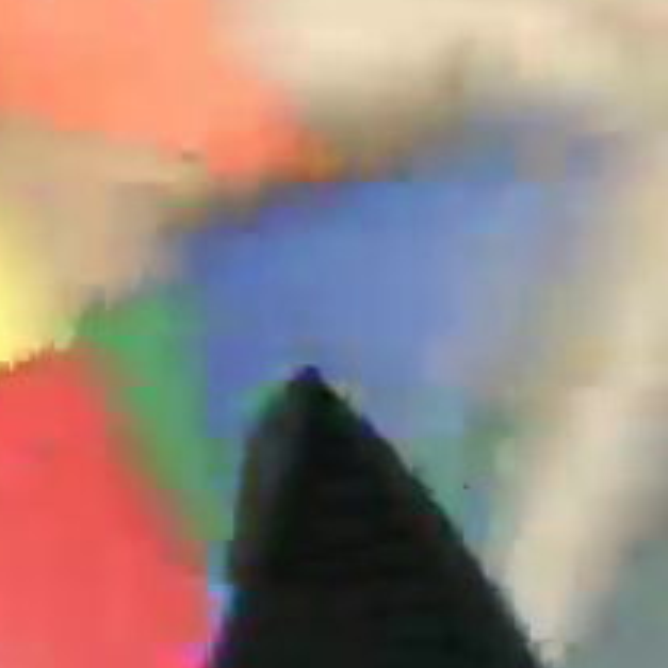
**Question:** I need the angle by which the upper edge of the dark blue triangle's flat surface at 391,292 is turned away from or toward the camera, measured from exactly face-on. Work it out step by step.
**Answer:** Normal (right, down, forward): [0.16, 0.26, -0.95]
Result: 14 degrees toward

